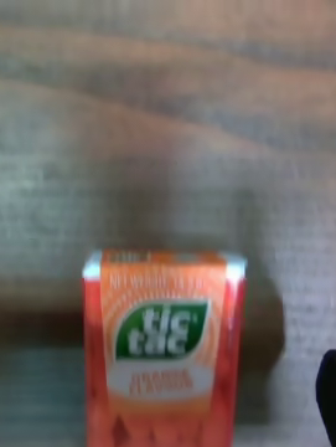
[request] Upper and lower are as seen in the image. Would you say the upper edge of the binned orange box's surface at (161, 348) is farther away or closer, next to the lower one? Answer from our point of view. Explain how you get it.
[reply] Normal (right, down, forward): [0.14, 0.17, -0.98]
Result: Closer
